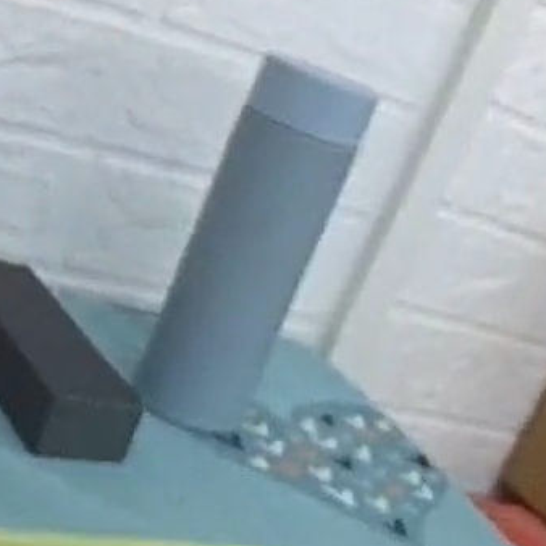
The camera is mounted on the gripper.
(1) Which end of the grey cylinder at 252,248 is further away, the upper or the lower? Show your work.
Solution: Ends: lower 183,426; upper 321,71
Axis, upper to lower (right, down, forward): x=-0.36, y=0.90, z=0.26
Result: lower
